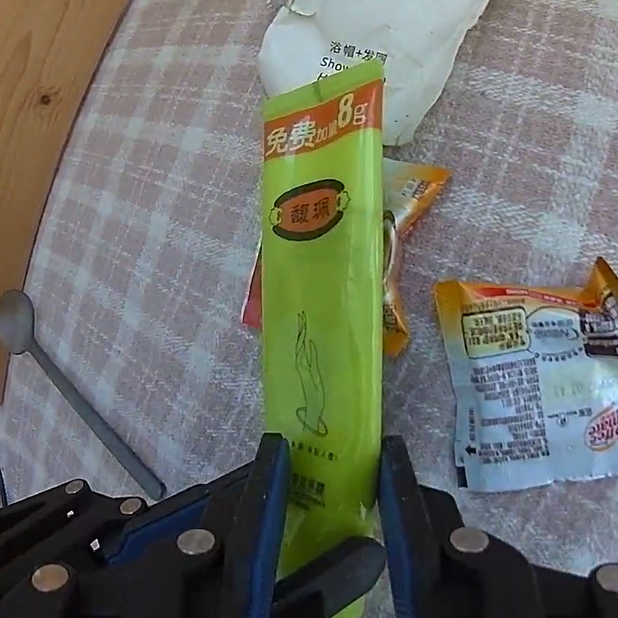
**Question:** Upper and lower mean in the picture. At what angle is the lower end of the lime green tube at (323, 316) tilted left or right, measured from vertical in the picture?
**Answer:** right by 2°

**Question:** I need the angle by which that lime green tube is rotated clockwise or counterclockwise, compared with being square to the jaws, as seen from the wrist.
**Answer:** counterclockwise by 2°

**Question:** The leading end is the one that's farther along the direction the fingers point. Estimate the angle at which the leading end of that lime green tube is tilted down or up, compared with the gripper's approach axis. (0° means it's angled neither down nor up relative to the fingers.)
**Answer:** up by 72°

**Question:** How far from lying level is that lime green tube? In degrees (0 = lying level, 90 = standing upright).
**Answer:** 2°

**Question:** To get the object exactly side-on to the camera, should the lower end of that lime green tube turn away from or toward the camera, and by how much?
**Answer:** turn it away from the camera by 5°

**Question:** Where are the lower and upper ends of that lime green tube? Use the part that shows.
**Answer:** (332, 572) and (317, 60)

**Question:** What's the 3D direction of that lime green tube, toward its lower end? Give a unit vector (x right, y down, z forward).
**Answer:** [0.03, 1.00, -0.09]

